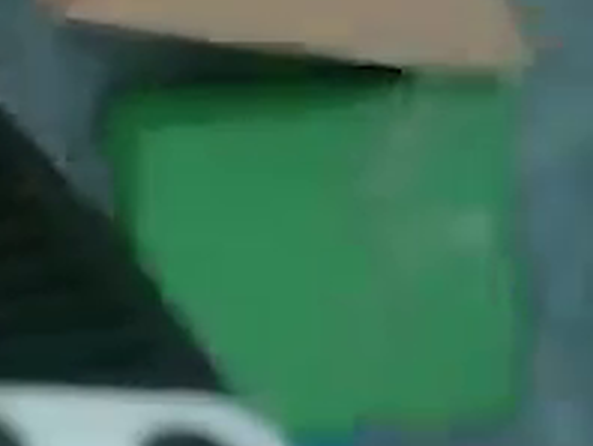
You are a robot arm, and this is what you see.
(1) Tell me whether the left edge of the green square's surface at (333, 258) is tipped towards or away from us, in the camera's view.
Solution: Towards us
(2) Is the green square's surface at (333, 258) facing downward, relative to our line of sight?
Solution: Yes
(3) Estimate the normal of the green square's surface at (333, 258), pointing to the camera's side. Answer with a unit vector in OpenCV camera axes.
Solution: (0.40, 0.49, -0.77)
